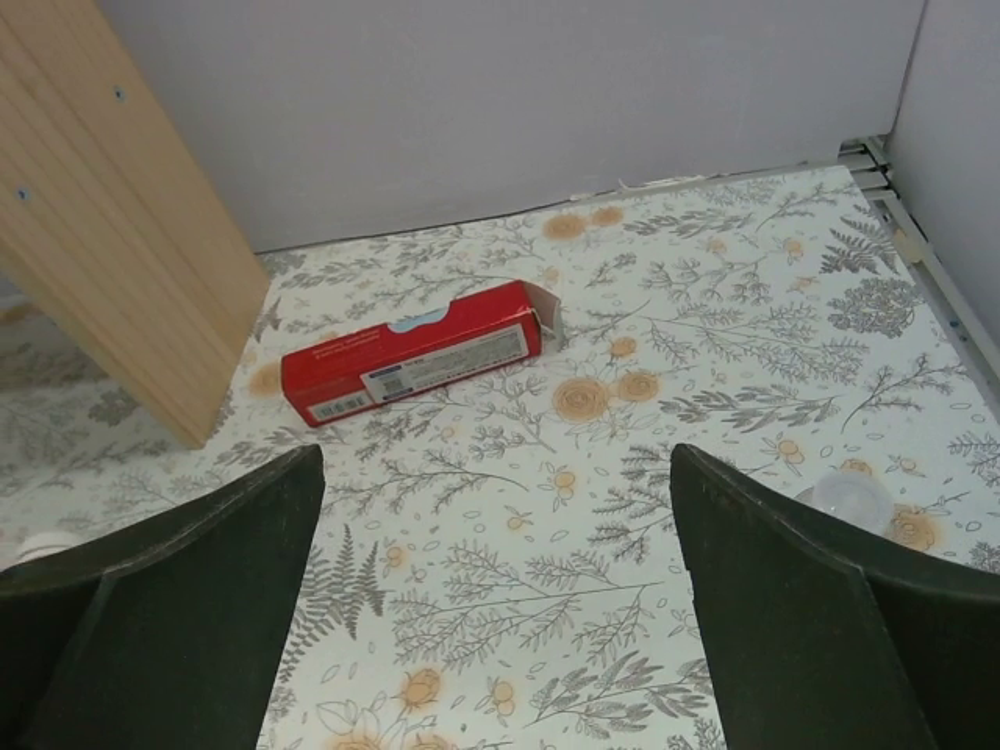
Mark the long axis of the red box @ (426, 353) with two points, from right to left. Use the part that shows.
(560, 308) and (286, 400)
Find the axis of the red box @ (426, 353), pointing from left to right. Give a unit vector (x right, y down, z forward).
(0.95, -0.32, -0.03)
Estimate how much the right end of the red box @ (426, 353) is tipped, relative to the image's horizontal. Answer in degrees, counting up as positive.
19
